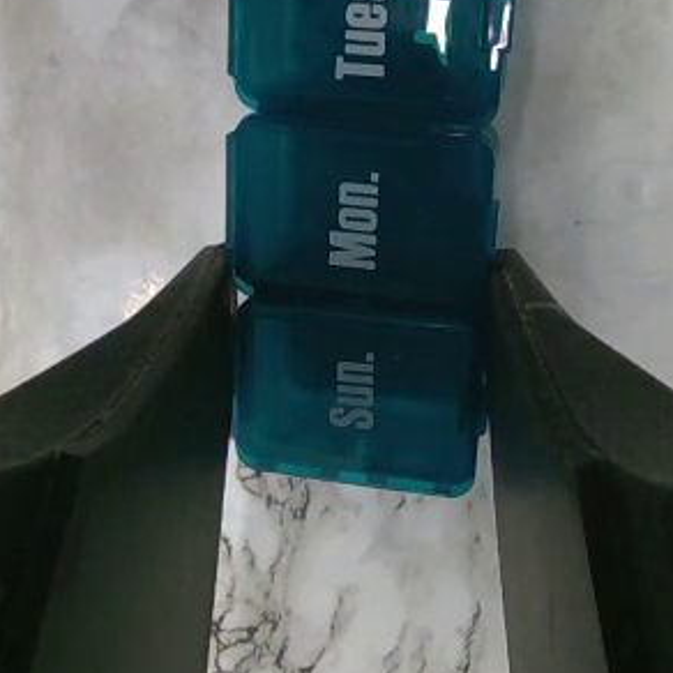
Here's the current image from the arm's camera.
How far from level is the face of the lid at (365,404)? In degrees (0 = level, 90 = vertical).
1°

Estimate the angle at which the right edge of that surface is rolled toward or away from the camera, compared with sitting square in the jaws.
9° toward the camera

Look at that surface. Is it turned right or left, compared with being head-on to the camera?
Left

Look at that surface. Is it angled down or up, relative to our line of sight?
Down

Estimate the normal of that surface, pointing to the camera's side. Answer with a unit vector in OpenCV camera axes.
(-0.23, 0.38, -0.89)

